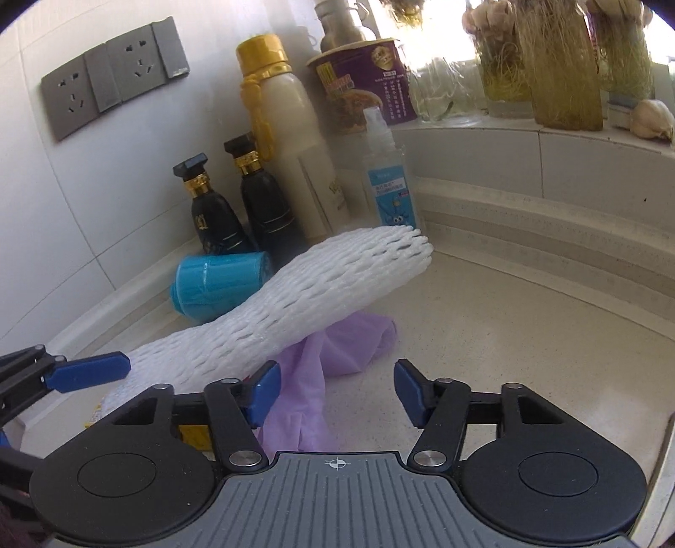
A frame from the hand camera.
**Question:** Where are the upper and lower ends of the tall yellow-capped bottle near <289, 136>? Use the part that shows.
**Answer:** <248, 39> and <331, 236>

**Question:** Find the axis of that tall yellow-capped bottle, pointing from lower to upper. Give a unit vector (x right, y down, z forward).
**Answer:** x=-0.36, y=-0.85, z=-0.38

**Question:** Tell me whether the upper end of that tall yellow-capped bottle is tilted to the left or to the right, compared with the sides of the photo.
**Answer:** to the left

